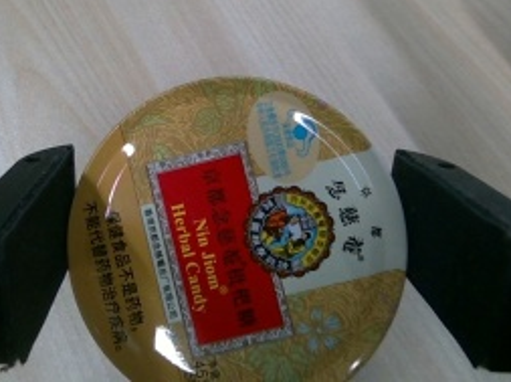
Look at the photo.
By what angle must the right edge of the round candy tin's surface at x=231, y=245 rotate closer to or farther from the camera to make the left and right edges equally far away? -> turn it 4 deg closer to the camera
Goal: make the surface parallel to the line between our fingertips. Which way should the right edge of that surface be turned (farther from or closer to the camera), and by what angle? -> turn it 2 deg farther from the camera
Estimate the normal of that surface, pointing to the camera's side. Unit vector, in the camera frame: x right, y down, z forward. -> (0.13, 0.00, -0.99)
